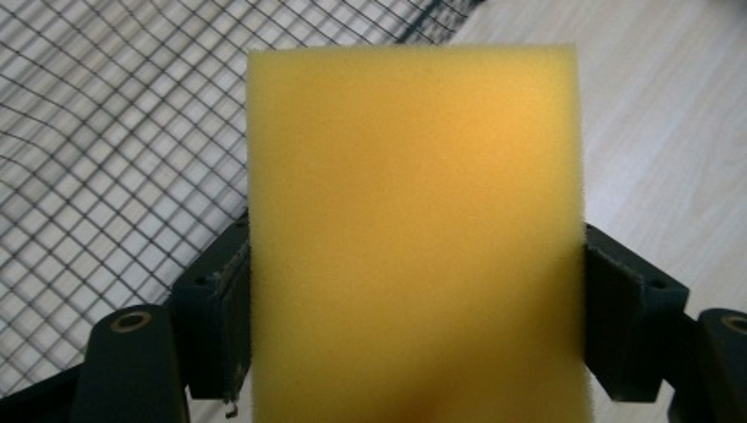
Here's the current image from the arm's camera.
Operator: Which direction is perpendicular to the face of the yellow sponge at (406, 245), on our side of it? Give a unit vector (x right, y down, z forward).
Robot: (0.01, 0.01, -1.00)
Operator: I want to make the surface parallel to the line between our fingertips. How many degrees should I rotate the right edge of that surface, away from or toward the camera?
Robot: Turn it 1 degree toward the camera.
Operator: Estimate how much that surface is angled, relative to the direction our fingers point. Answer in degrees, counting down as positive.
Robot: -17
